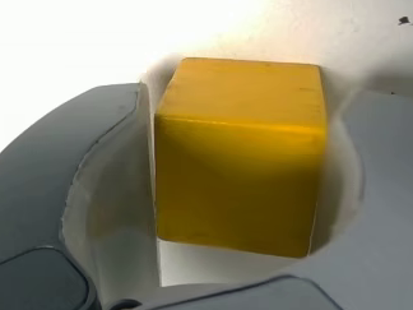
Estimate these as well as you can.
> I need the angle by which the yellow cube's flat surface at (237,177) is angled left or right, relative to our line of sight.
Left by 5°
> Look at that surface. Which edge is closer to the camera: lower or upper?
The upper edge
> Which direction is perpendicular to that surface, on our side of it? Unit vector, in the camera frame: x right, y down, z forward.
(-0.12, 0.47, -0.87)
